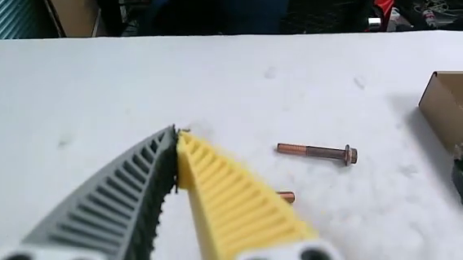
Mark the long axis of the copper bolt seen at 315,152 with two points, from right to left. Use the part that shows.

357,156 and 277,147

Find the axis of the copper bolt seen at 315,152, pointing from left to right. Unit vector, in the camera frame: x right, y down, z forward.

[0.99, 0.10, -0.06]

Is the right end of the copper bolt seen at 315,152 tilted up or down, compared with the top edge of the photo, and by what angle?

7° down.

